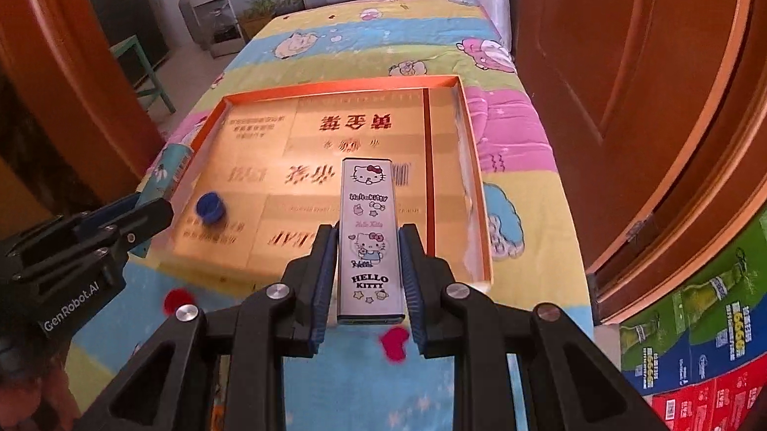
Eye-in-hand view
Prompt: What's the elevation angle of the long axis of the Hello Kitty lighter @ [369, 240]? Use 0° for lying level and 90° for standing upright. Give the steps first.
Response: Ends: upper [365, 157]; lower [372, 323]
Axis, lower to upper (right, down, forward): x=-0.06, y=-0.89, z=0.45
Up: x=-0.10, y=-0.53, z=-0.84
Result: 5°

